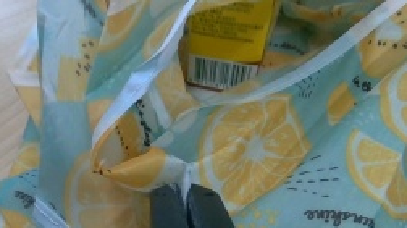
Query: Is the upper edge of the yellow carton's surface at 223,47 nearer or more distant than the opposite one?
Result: nearer
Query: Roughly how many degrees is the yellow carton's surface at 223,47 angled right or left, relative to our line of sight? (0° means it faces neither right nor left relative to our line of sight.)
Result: left by 12°
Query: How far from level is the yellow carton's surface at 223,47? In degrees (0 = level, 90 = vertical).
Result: 89°
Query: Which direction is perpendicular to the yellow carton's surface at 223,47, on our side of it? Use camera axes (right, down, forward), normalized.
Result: x=-0.21, y=0.68, z=-0.70
